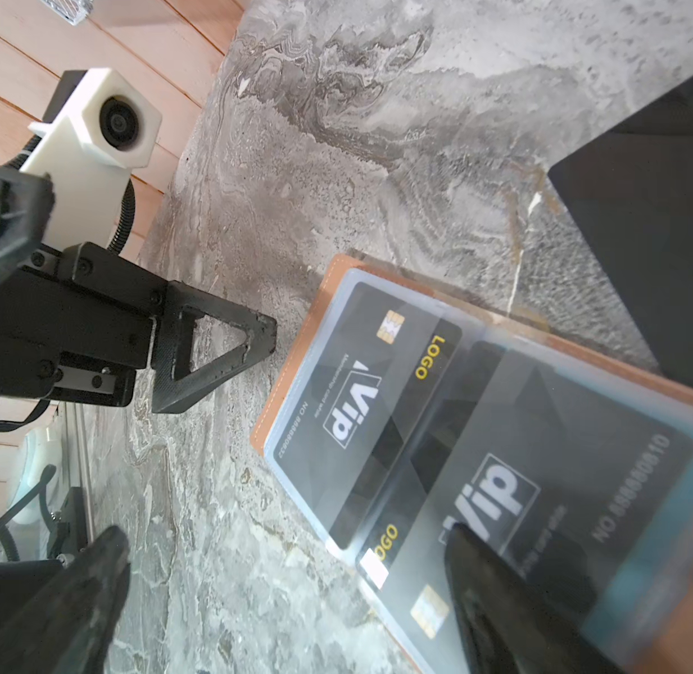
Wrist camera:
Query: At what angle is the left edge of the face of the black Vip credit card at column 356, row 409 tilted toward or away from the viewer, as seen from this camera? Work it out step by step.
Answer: Normal (right, down, forward): (-0.61, -0.26, -0.74)
Result: Away by 37°
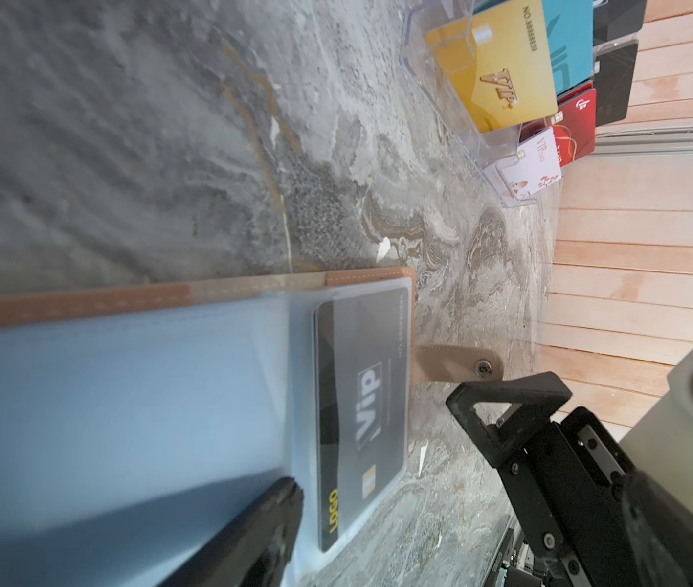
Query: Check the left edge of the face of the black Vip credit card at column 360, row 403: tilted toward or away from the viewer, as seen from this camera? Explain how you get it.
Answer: Normal (right, down, forward): (0.77, 0.09, -0.63)
Result: Toward
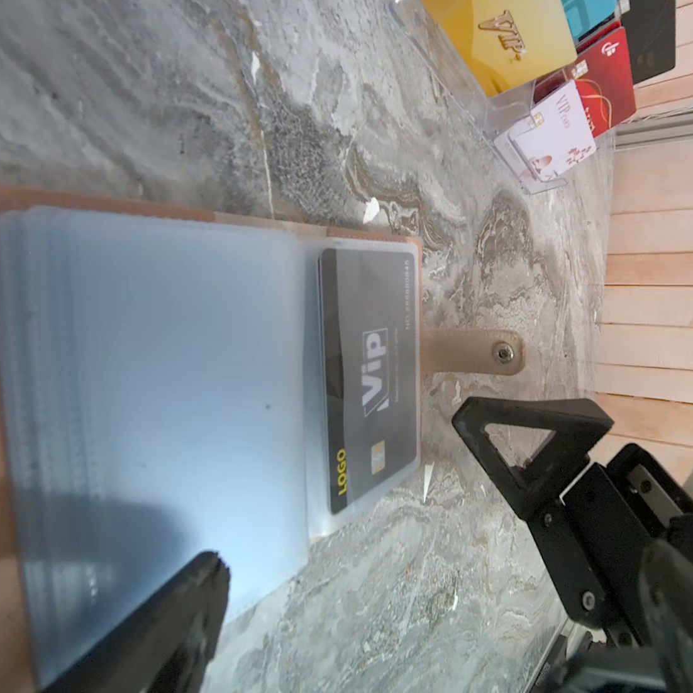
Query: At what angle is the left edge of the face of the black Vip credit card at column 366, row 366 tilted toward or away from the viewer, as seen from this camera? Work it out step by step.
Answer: Normal (right, down, forward): (0.74, 0.09, -0.67)
Result: Toward by 51°
